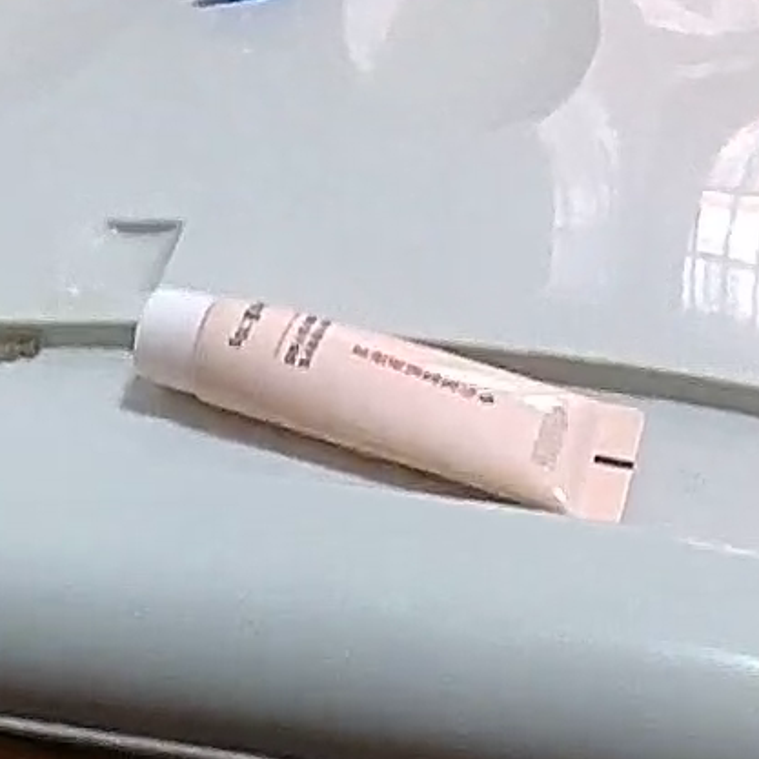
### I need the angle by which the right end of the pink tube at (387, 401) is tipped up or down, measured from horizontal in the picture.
down by 18 degrees

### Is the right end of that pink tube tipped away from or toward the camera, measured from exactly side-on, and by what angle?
toward the camera by 18 degrees

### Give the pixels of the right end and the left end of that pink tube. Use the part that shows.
(632, 489) and (135, 331)

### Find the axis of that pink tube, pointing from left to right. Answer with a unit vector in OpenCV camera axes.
x=0.92, y=0.26, z=-0.30

